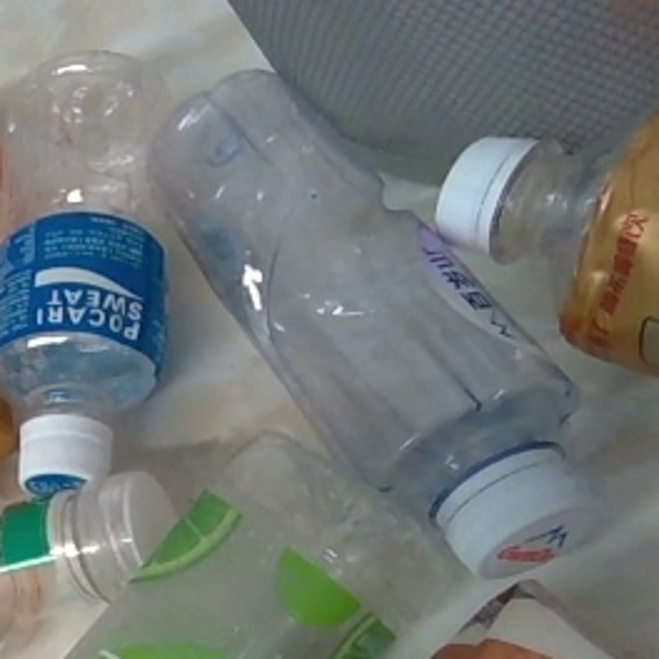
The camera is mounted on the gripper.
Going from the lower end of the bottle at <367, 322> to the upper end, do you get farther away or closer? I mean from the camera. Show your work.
Ends: upper <181, 107>; lower <564, 553>
Axis, lower to upper (right, down, forward): [-0.50, -0.65, 0.58]
Result: Farther away.
